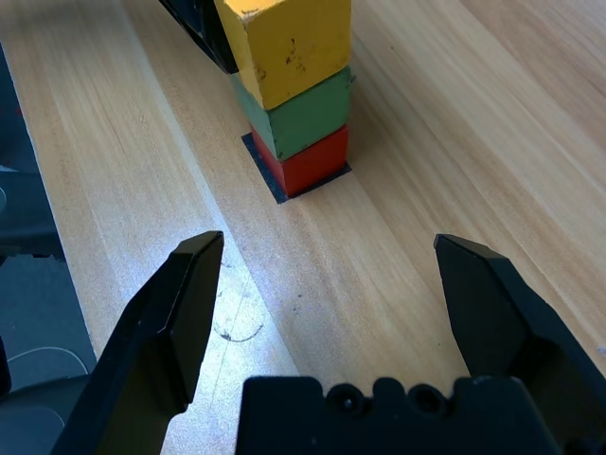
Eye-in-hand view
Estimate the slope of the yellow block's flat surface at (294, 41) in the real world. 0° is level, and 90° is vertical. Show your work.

Normal (right, down, forward): x=0.51, y=0.75, z=-0.42
Up: x=-0.04, y=-0.37, z=-0.93
Result: 85°

